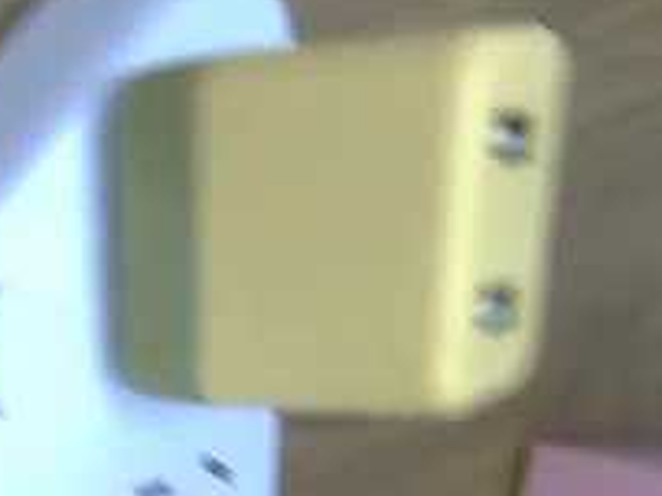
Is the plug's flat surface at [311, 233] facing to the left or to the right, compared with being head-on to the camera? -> Left
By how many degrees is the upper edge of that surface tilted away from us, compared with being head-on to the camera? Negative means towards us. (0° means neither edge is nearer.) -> -5
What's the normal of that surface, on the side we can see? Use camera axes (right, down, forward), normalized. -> x=-0.45, y=0.09, z=-0.89
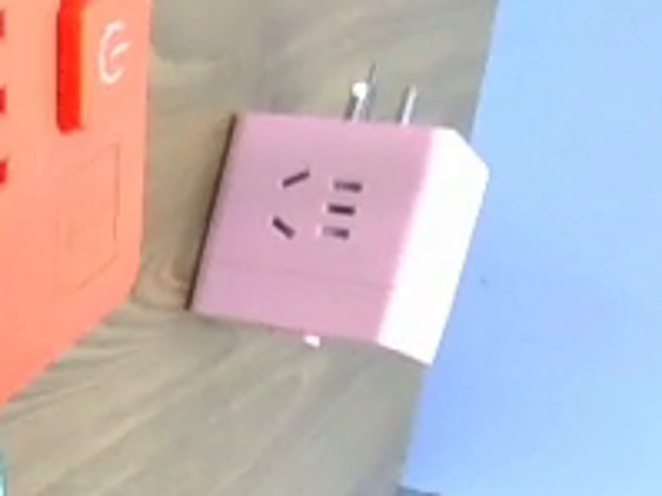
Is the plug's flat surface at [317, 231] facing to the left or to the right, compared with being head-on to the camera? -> Left
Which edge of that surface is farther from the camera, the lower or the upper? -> Upper
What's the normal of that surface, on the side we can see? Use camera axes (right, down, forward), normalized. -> x=-0.26, y=-0.16, z=-0.95
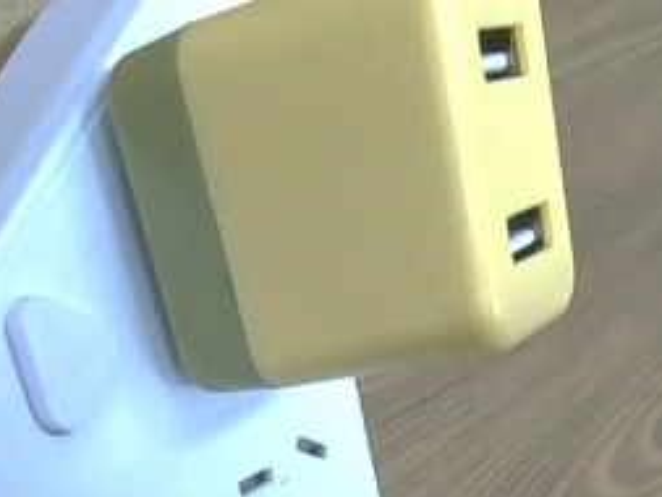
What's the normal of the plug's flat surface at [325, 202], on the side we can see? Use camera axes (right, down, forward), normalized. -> x=-0.45, y=0.18, z=-0.88
